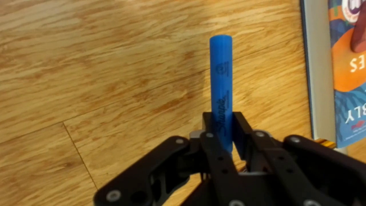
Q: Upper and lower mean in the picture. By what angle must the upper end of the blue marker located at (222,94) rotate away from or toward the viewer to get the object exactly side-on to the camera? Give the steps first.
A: Ends: upper (219,35); lower (224,153)
Axis, lower to upper (right, down, forward): (-0.06, -0.99, -0.09)
Result: turn it 4° away from the viewer
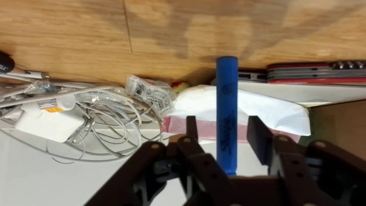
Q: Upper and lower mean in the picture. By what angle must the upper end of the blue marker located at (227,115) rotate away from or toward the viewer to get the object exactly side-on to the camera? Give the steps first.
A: Ends: upper (226,56); lower (228,175)
Axis, lower to upper (right, down, forward): (0.00, -1.00, 0.08)
Result: turn it 1° toward the viewer
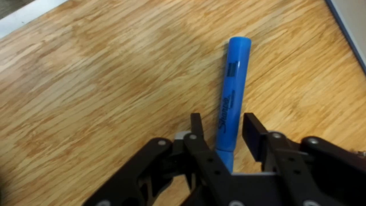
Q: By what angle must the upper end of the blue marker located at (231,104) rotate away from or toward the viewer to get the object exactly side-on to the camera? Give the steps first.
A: Ends: upper (241,36); lower (221,170)
Axis, lower to upper (right, down, forward): (0.15, -0.99, -0.01)
Result: turn it 1° toward the viewer
